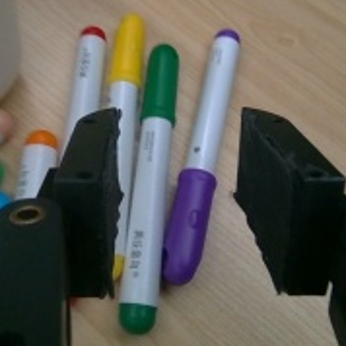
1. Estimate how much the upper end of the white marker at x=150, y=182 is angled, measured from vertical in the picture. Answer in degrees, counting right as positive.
7
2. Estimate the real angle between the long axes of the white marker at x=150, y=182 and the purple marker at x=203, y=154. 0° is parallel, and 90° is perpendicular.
9°
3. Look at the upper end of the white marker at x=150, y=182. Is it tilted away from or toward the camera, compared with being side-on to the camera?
away
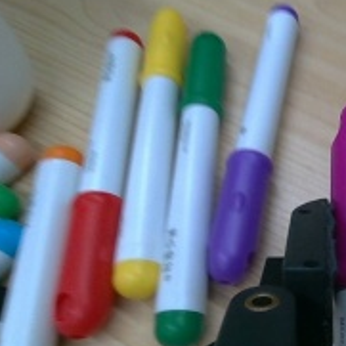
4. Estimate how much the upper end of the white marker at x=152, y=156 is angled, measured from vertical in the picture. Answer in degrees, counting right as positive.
7
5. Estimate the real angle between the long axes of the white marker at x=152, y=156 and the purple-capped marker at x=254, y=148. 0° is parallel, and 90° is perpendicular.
11°
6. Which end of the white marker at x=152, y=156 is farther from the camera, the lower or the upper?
upper
